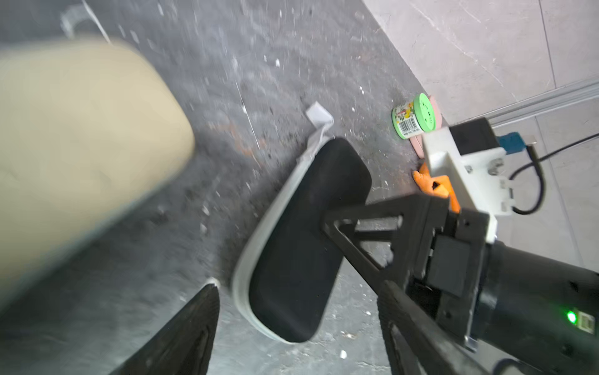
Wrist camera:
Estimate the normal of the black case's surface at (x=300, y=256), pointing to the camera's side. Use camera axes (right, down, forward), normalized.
x=0.61, y=-0.14, z=-0.78
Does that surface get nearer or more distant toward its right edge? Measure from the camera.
More distant
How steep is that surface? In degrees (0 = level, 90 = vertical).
3°
